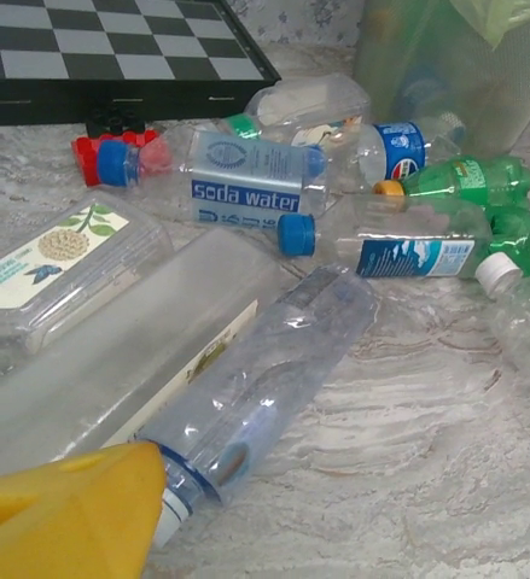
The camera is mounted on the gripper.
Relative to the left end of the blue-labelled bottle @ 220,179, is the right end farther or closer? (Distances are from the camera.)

Closer

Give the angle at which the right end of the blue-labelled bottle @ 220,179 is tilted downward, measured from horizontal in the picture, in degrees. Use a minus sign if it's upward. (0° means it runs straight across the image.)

6

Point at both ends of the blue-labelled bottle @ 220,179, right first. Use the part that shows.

326,190 and 98,167

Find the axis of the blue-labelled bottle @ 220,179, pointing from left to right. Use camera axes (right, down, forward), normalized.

(0.99, 0.08, -0.12)

